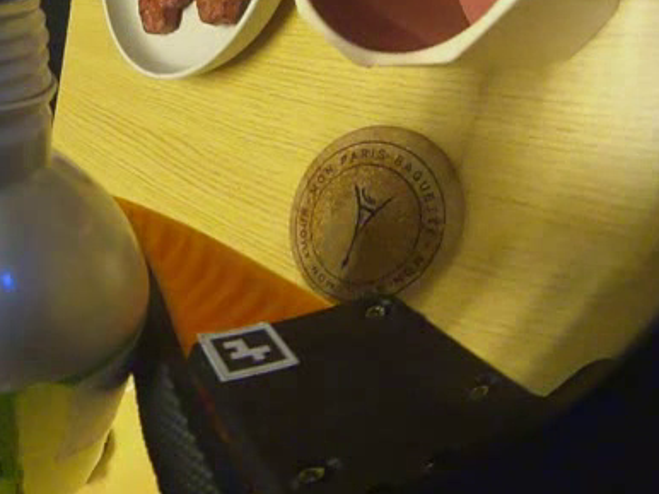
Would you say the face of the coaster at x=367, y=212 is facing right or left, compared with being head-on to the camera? Left.
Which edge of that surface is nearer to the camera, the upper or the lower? Upper.
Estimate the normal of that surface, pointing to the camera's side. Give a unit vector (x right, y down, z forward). x=-0.64, y=0.19, z=-0.75
